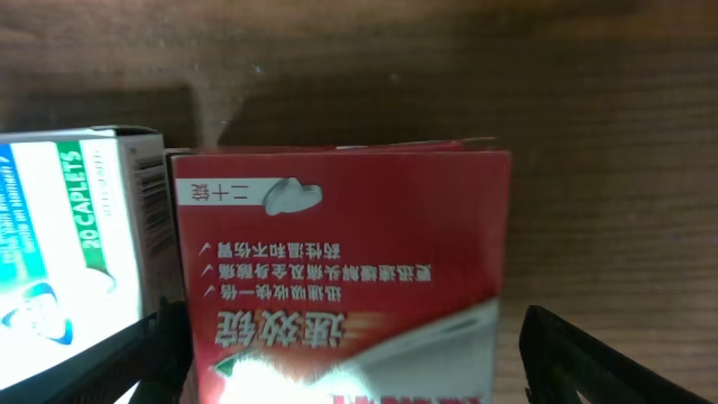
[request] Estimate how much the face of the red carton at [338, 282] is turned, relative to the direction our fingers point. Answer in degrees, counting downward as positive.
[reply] -14
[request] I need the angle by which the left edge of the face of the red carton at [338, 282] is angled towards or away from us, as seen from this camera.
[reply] 5 degrees away
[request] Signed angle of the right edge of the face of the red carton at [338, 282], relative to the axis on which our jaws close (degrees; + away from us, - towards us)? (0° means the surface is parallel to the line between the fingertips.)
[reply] -2
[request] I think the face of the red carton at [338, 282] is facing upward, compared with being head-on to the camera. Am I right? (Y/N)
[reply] N
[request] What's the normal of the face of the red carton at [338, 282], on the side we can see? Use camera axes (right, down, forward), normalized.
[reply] [-0.03, 0.18, -0.98]
